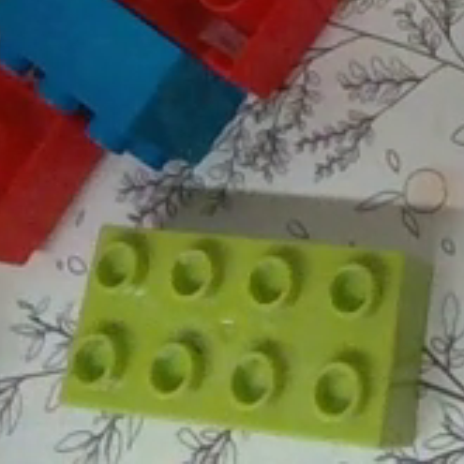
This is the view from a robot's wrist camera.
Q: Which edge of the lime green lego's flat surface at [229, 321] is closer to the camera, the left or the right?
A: The right edge
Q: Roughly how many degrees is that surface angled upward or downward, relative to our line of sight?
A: Upward by 4°
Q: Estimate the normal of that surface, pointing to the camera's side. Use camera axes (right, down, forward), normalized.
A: (-0.44, -0.13, -0.89)
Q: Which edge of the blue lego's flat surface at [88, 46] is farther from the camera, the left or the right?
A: The left edge
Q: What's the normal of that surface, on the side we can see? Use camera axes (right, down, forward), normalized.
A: (-0.46, -0.11, -0.88)
